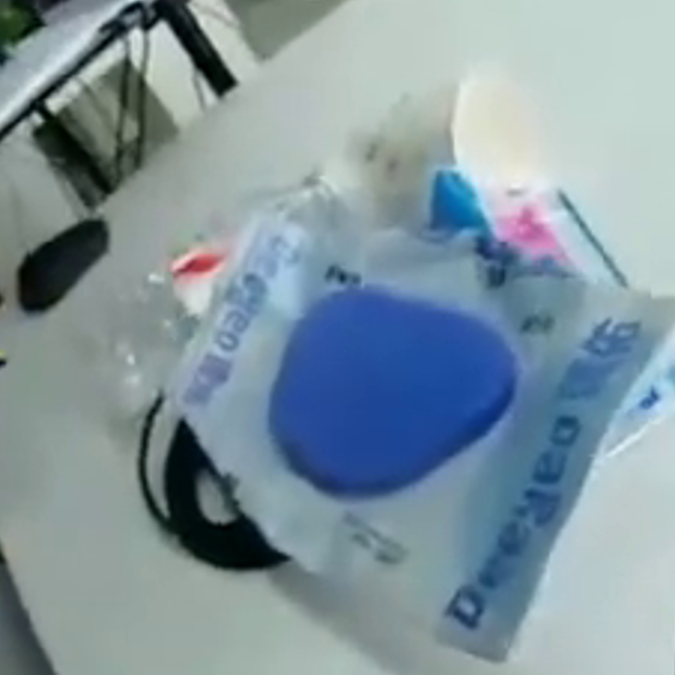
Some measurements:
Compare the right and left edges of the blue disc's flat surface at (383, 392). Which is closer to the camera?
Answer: right
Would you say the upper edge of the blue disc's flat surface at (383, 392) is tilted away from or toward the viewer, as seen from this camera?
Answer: away
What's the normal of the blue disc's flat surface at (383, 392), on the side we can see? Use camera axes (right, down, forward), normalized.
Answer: (-0.57, -0.57, -0.59)
